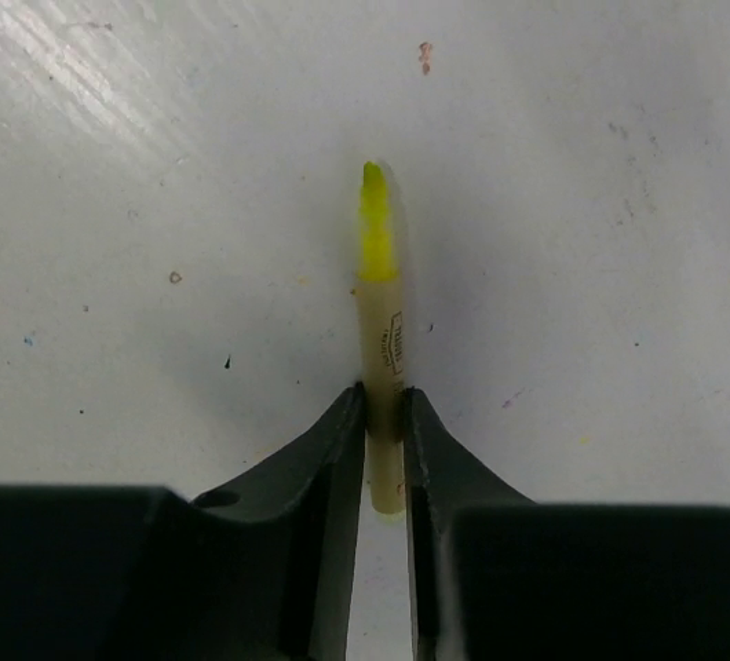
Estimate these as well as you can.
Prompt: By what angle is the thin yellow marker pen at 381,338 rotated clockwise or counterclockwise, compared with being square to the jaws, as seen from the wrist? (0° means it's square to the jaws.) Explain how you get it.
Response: Ends: upper 375,162; lower 388,514
Axis, lower to upper (right, down, forward): (-0.05, -0.91, -0.41)
Fingers: (0.06, -0.77, 0.64)
Result: Counterclockwise by 1°

